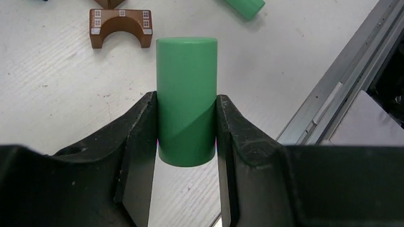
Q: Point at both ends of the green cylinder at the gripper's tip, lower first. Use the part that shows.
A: (188, 166) and (185, 37)
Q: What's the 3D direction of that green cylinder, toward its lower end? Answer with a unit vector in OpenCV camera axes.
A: [0.01, 0.94, 0.34]
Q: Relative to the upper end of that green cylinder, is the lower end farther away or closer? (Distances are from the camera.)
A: Farther away.
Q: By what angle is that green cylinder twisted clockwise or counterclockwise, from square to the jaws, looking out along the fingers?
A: Counterclockwise by 1 degree.
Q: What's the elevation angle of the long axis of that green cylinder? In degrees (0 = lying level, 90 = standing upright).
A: 31 degrees.
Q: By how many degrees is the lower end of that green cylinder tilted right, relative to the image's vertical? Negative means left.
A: 1
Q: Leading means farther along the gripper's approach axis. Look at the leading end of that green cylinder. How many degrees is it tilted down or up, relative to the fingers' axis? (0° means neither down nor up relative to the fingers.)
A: Up by 50 degrees.
